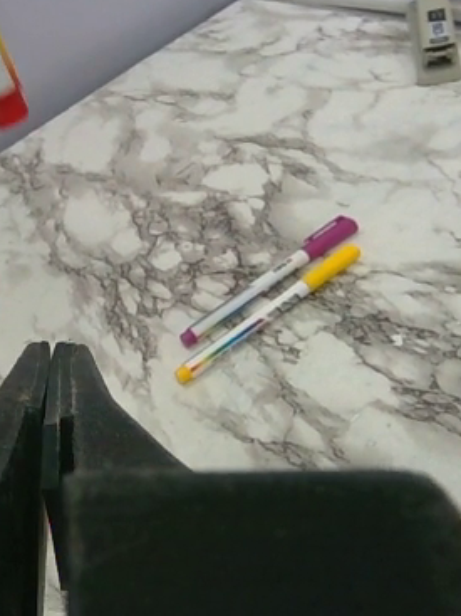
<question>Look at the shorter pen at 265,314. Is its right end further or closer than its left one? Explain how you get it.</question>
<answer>Ends: right 358,248; left 176,377
Axis, left to right (right, down, forward): (0.77, -0.55, 0.32)
Result: further</answer>
